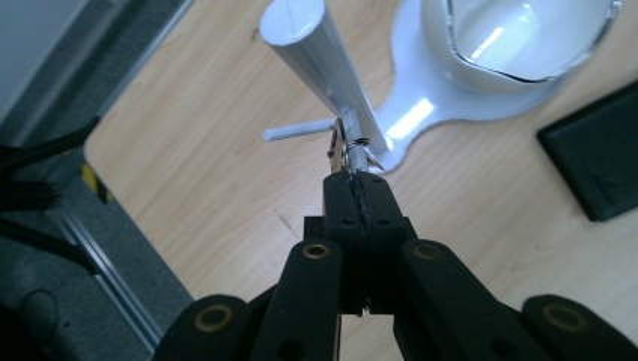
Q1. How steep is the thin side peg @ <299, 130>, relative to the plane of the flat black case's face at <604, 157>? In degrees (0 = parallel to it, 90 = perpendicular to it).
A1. 32 deg

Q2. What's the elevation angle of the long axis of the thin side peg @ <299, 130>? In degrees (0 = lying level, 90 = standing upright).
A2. 33 deg

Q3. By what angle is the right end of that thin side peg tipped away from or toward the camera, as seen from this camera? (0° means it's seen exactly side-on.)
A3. Away by 18 deg

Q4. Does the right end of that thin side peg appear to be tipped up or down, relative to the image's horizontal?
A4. Up

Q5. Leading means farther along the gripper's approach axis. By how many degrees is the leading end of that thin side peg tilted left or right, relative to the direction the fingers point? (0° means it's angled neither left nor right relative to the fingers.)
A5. Right by 67 deg

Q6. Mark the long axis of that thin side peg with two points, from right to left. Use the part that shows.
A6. <335, 123> and <263, 136>

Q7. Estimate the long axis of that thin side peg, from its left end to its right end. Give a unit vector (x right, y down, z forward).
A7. x=0.92, y=-0.22, z=0.33

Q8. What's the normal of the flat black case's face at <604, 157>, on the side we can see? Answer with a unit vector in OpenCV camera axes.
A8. x=-0.24, y=-0.03, z=-0.97

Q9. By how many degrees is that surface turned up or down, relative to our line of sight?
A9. Up by 6 deg

